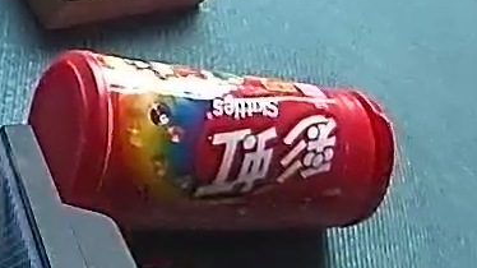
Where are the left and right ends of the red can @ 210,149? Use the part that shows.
26,127 and 393,163
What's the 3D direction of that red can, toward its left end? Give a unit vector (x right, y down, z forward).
(-0.76, -0.10, -0.65)
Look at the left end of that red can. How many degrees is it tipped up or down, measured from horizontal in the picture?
6 deg up
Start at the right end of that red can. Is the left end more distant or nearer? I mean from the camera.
nearer
